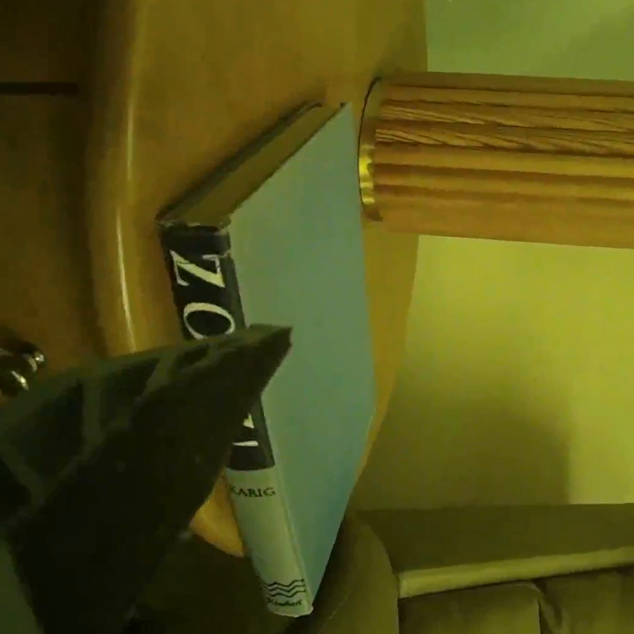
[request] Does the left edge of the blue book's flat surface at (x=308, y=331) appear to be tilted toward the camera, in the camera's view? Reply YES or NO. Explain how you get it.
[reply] Normal (right, down, forward): [0.94, 0.09, -0.33]
Result: YES
